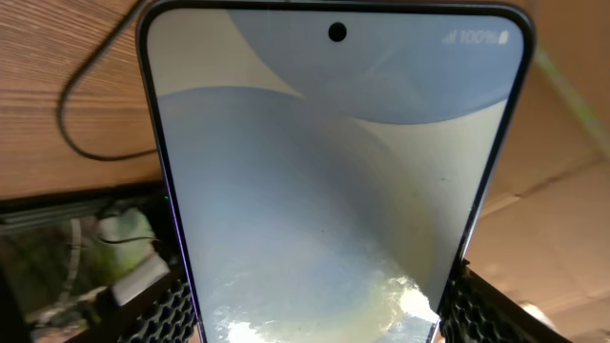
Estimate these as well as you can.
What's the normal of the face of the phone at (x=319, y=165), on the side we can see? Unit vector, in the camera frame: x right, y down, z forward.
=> [-0.02, 0.48, -0.88]
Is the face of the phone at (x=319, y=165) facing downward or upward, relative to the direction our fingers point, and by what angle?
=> 2 degrees down.
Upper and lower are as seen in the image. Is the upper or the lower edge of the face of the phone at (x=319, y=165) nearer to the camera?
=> Upper.
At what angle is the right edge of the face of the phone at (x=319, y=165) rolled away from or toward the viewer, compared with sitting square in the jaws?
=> 1 degree toward.
